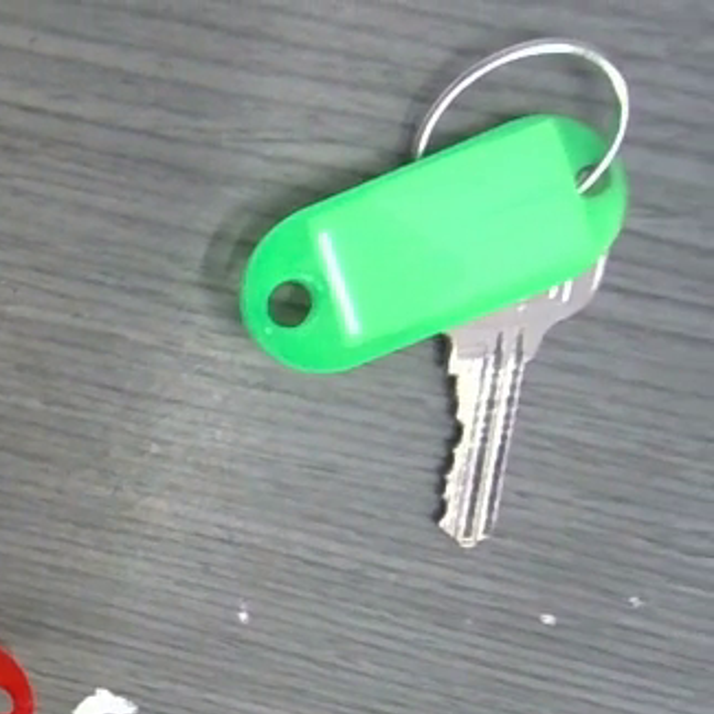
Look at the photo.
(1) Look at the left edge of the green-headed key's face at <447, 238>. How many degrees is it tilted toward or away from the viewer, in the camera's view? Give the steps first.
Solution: Normal (right, down, forward): [0.44, 0.01, -0.90]
Result: 30 degrees toward
